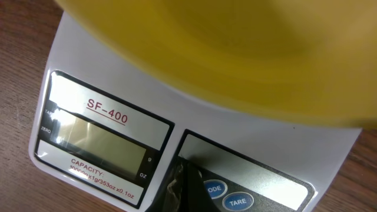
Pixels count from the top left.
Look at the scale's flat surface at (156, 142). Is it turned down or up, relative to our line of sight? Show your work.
Normal (right, down, forward): (-0.14, 0.19, -0.97)
Result: Down.
